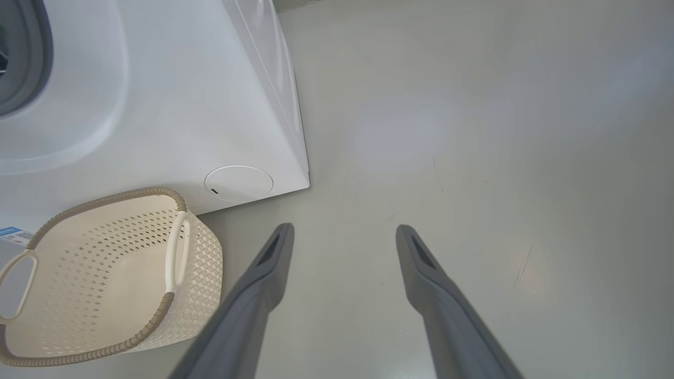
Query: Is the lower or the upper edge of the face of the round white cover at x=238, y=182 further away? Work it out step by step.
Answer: Normal (right, down, forward): x=0.18, y=0.84, z=-0.51
Result: lower
